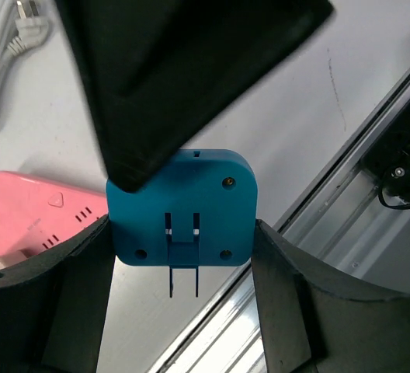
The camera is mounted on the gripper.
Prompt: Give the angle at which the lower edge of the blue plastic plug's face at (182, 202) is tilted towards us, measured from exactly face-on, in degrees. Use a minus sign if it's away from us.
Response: -24

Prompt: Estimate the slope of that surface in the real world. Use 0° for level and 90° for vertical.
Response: 29°

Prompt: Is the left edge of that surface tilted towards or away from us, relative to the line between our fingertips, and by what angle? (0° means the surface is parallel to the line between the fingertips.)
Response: 0°

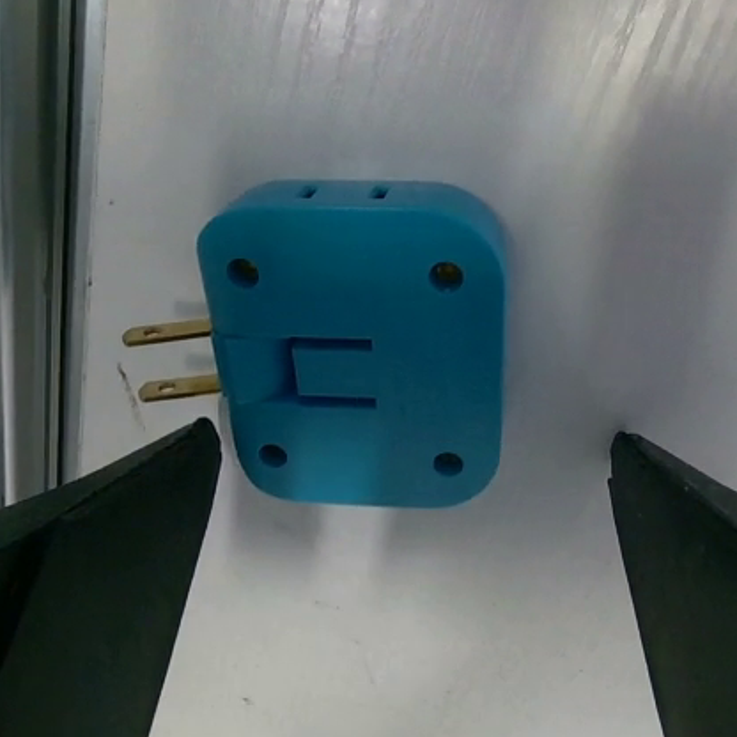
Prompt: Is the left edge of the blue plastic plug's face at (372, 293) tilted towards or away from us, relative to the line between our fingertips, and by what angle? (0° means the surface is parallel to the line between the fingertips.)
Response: Away from us by 5°

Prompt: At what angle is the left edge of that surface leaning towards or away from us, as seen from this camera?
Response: Away from us by 11°

